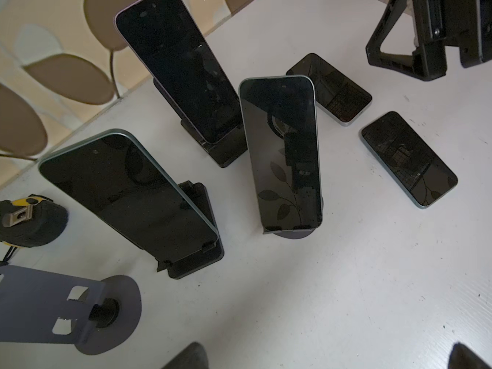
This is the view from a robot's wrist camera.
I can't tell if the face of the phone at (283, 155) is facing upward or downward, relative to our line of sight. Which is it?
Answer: downward
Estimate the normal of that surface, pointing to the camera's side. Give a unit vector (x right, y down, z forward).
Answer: (-0.26, 0.30, -0.92)
